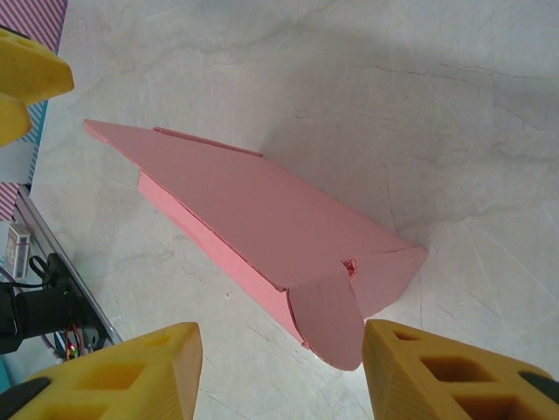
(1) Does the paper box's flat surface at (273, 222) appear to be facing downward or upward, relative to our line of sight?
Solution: Up
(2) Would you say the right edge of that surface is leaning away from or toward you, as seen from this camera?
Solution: Away
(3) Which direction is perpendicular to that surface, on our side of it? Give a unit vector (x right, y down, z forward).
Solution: x=0.38, y=-0.88, z=-0.28
